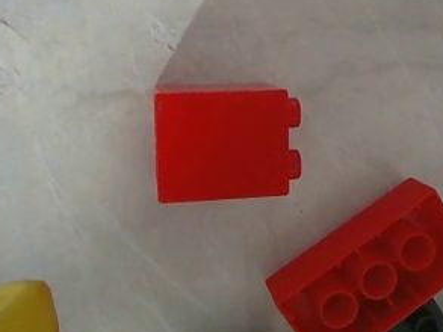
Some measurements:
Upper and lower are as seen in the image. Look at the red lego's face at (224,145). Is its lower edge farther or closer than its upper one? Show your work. Normal (right, down, forward): [0.12, 0.18, -0.98]
Result: Farther.
